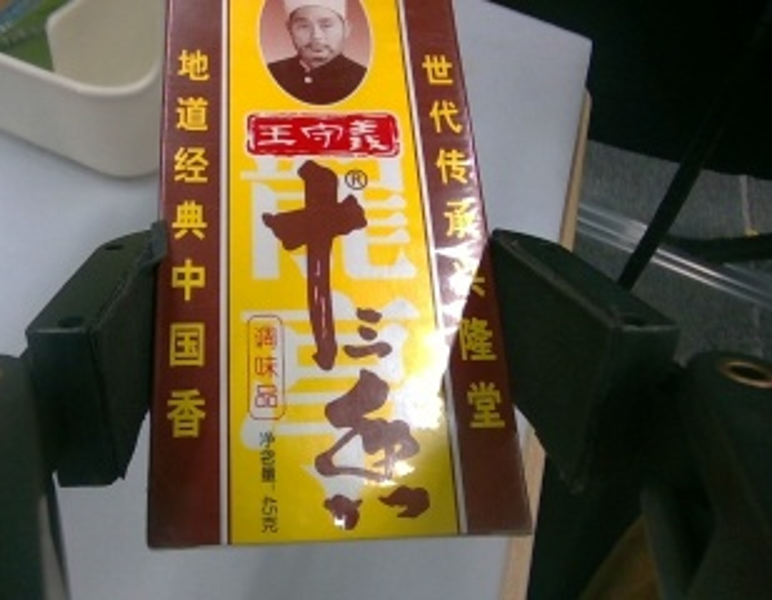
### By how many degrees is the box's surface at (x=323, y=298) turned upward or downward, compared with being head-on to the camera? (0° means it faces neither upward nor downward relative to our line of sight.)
Upward by 17 deg

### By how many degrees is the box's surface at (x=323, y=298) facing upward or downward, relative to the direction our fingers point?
Upward by 35 deg

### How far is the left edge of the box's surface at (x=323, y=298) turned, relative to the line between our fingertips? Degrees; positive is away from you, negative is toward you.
-4

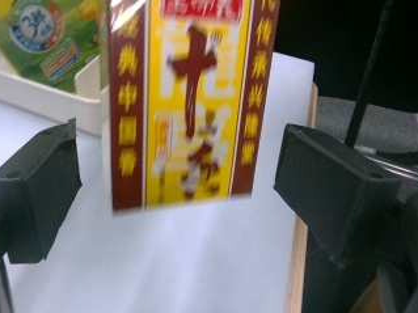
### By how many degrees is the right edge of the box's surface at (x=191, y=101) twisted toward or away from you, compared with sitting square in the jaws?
Away from me by 14 deg

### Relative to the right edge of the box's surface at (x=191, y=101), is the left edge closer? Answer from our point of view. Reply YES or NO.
YES

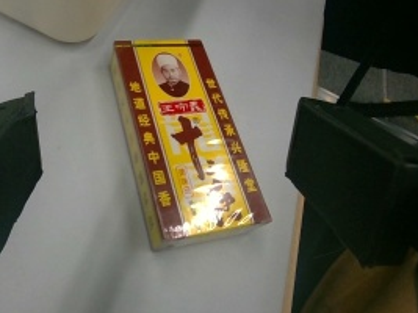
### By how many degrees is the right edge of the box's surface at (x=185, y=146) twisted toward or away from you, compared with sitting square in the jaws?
Away from me by 13 deg

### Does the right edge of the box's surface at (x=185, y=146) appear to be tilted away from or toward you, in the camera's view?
Away from me

